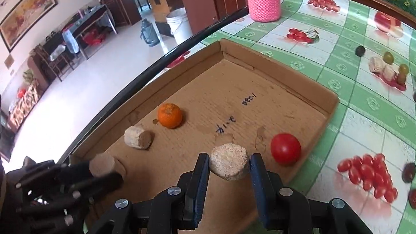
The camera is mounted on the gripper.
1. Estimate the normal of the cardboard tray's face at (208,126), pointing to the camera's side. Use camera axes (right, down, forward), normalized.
[-0.24, -0.58, -0.78]
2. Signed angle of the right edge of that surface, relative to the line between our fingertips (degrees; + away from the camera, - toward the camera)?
-9
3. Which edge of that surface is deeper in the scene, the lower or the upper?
The upper edge.
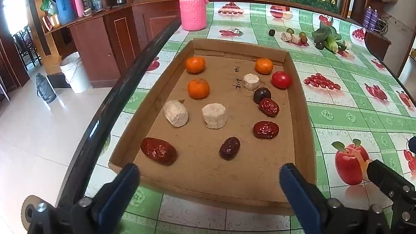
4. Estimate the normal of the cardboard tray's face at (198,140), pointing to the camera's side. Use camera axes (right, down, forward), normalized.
[-0.02, -0.68, -0.74]
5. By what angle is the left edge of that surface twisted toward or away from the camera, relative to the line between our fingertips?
2° away from the camera.
